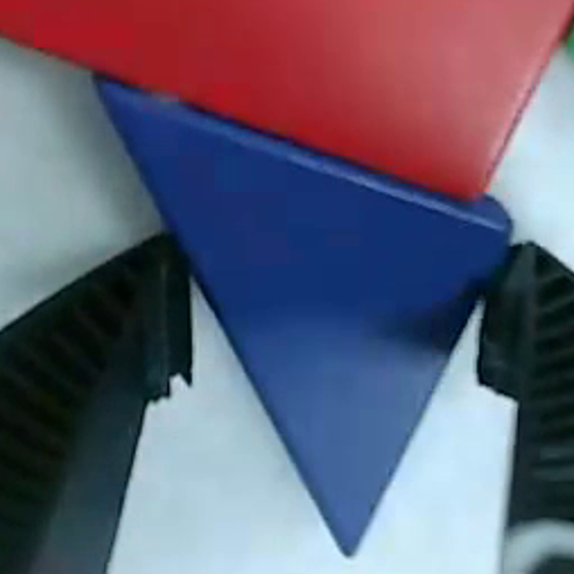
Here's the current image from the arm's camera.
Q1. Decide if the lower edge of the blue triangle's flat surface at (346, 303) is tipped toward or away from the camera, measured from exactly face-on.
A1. Away

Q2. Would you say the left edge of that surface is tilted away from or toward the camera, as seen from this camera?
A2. Toward

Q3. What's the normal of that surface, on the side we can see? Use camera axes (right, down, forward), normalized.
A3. x=0.07, y=0.49, z=-0.87

